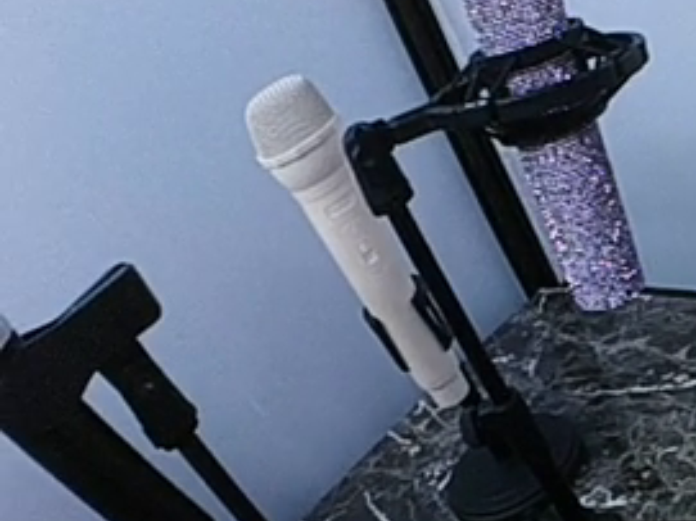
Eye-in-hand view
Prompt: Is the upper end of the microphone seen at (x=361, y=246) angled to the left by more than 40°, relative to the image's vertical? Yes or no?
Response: No.

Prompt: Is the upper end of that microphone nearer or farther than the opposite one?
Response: Nearer.

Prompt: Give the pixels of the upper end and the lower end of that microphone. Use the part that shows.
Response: (x=268, y=85) and (x=460, y=403)

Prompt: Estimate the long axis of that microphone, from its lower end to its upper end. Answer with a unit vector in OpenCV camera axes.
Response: [-0.50, -0.76, -0.43]

